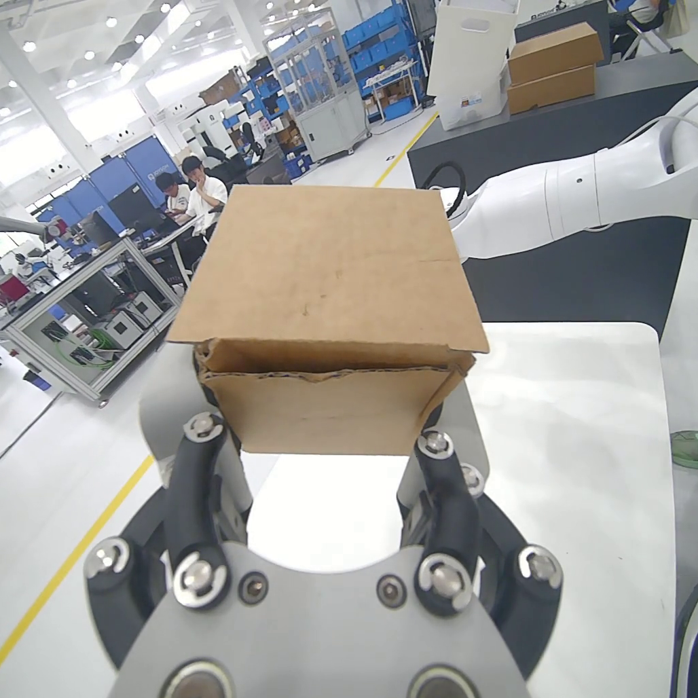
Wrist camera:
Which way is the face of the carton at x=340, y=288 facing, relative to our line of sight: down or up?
Up.
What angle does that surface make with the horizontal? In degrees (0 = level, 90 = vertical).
29°.
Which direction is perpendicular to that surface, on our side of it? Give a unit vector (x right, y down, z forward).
x=0.04, y=-0.59, z=-0.81
